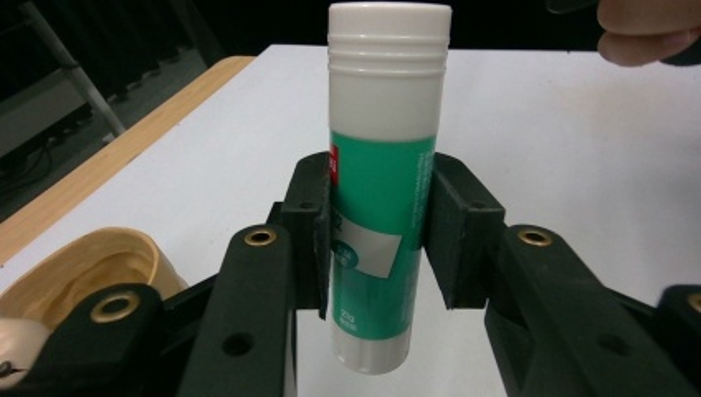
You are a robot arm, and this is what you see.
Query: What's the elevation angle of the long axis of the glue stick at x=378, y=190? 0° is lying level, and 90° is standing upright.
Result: 64°.
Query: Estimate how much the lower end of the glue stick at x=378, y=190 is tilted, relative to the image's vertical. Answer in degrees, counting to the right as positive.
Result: -2
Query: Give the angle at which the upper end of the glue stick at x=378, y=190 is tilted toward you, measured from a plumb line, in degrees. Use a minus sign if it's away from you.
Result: -24
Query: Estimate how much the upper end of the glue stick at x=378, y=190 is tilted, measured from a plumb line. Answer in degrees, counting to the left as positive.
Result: -11
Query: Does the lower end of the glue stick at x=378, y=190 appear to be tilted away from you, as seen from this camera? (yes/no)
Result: Yes.
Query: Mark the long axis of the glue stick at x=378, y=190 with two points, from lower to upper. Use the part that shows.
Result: x=371, y=373 and x=384, y=2
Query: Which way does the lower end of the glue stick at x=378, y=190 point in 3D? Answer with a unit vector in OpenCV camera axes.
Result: [0.00, 0.93, 0.36]
